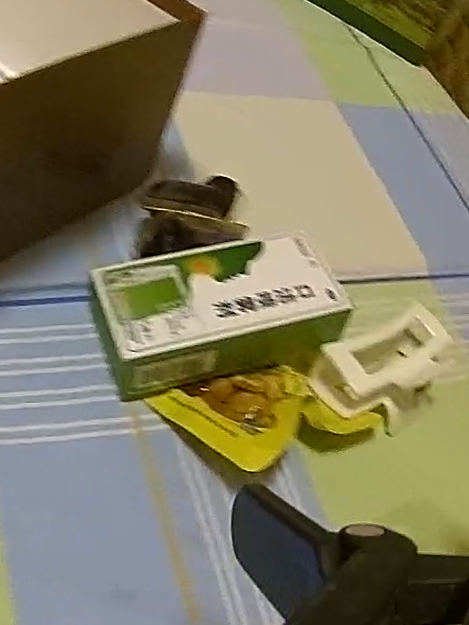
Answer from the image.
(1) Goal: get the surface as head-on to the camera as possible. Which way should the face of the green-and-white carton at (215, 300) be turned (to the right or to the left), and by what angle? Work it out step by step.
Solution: Normal (right, down, forward): [0.16, -0.64, -0.75]
Result: turn it 11° to the left
